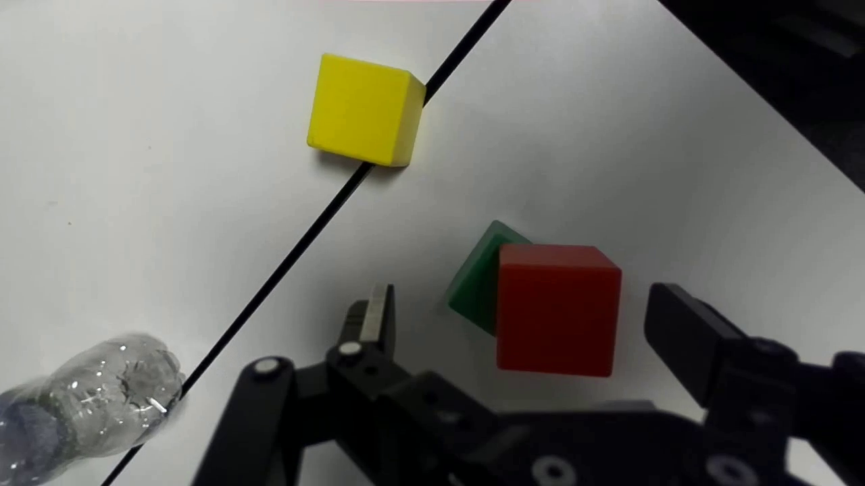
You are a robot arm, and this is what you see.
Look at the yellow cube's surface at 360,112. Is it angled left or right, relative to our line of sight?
left
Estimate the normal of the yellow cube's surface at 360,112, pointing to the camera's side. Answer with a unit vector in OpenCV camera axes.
[-0.13, 0.18, -0.98]
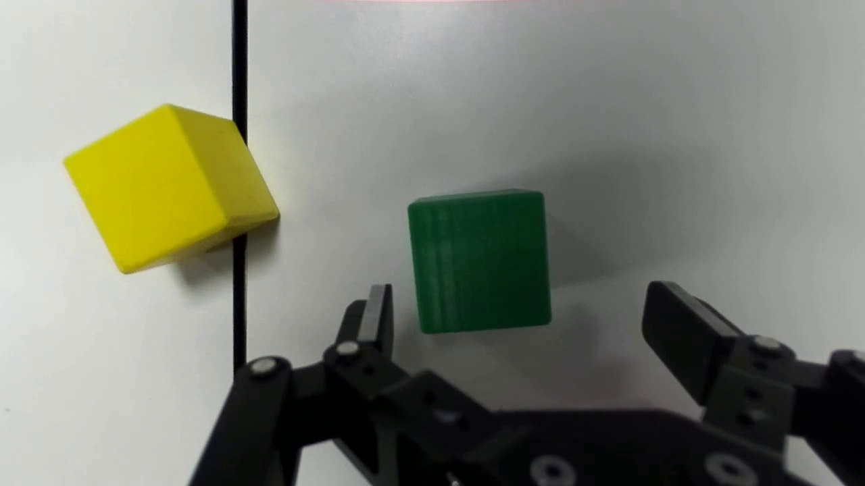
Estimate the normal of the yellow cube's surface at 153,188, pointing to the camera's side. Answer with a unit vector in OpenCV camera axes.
[-0.05, 0.11, -0.99]
